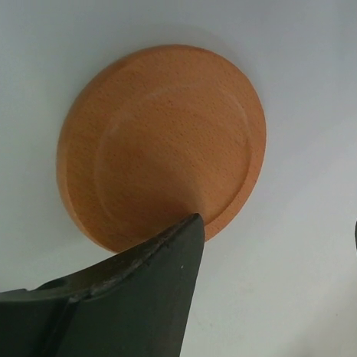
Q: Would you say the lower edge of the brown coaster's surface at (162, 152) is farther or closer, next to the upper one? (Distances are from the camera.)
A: farther
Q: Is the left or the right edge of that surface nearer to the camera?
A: left
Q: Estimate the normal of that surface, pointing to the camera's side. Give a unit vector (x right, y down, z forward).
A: x=0.45, y=0.35, z=-0.82
